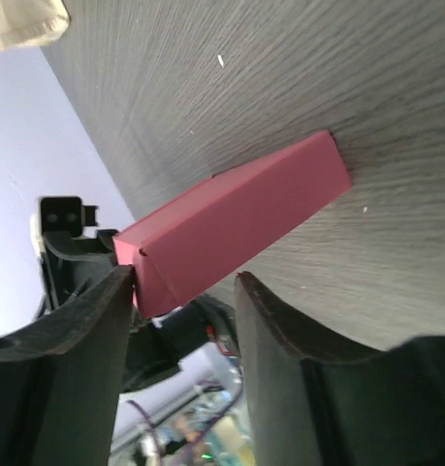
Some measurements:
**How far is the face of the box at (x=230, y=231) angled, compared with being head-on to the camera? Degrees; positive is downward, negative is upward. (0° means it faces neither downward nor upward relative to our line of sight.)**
5

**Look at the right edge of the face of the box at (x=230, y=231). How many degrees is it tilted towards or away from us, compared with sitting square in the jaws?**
12° away.

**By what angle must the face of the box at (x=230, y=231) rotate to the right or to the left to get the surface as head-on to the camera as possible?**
Turn it 18° left.

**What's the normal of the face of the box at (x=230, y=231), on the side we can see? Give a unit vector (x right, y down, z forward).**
(0.29, 0.08, -0.95)

